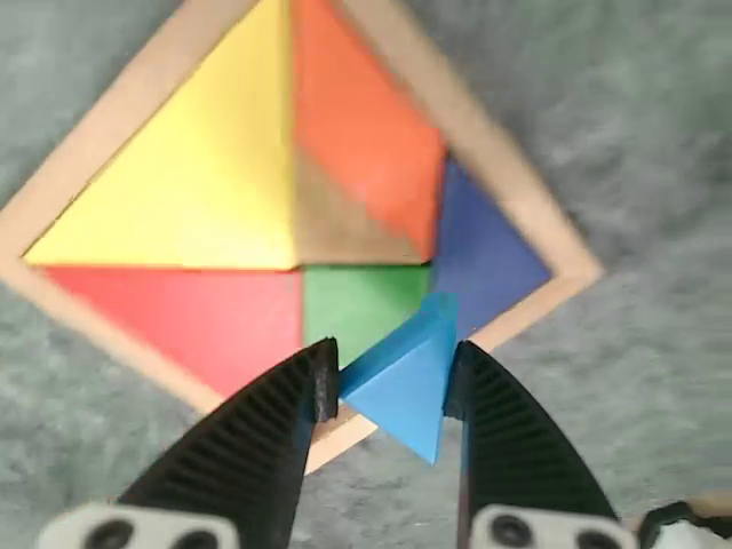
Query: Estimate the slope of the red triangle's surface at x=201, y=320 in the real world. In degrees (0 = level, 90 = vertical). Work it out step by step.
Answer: Normal (right, down, forward): [-0.01, 0.54, -0.84]
Up: [-0.01, 0.53, -0.85]
Result: 0°
